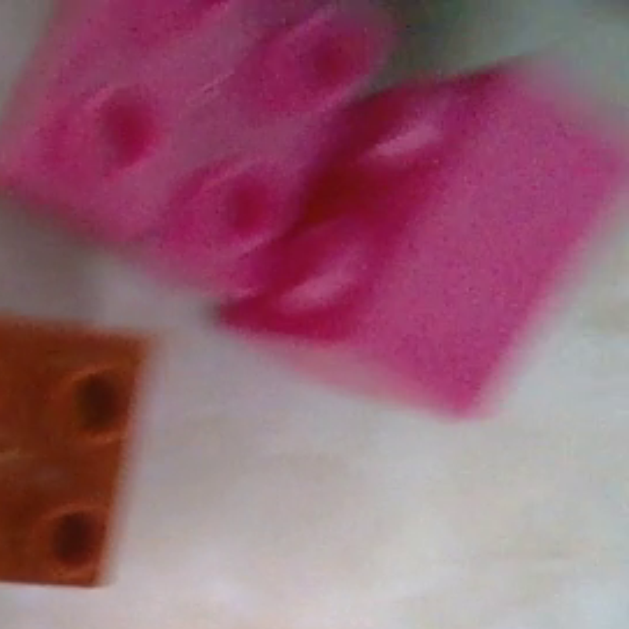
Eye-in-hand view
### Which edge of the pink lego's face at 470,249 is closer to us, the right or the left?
left

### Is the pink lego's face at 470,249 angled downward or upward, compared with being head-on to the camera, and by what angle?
4 deg down

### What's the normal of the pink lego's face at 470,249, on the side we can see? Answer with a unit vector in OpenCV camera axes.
(0.50, 0.10, -0.86)

